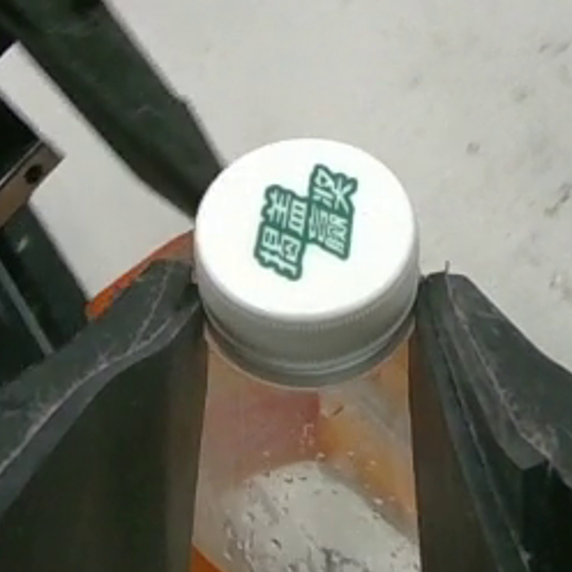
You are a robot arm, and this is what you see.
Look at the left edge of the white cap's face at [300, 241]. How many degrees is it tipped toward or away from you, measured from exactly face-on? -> Away from me by 3 degrees.
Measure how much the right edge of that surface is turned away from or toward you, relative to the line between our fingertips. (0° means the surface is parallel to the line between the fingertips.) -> Toward me by 2 degrees.
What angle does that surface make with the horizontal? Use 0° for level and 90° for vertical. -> 16 degrees.
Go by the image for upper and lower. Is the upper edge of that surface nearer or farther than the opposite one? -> Farther.
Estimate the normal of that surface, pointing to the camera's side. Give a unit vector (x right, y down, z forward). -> x=-0.05, y=-0.53, z=-0.85
